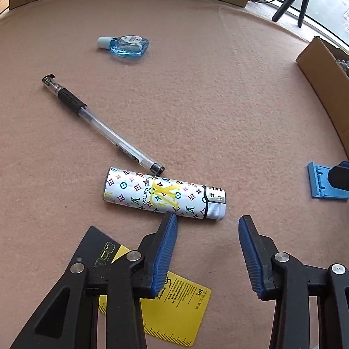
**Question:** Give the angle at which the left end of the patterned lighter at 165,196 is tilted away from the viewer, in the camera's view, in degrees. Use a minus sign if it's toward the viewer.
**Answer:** -3

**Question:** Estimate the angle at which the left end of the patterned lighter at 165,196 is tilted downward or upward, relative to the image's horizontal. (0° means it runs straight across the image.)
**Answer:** 11° up

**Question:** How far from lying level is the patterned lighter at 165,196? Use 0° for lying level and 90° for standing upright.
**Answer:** 2°

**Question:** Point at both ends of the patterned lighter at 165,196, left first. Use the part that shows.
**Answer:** 105,182 and 226,206

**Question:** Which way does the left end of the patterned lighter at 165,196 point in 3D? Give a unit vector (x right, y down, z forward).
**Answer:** [-0.98, -0.20, -0.08]

